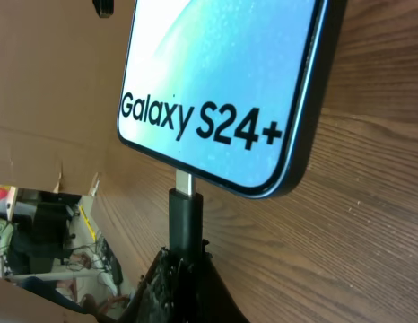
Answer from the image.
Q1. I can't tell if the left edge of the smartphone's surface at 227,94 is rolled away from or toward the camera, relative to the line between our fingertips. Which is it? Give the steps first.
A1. Normal (right, down, forward): (-0.71, -0.06, -0.70)
Line between the fingertips: (1.00, 0.01, 0.06)
Result: away from the camera

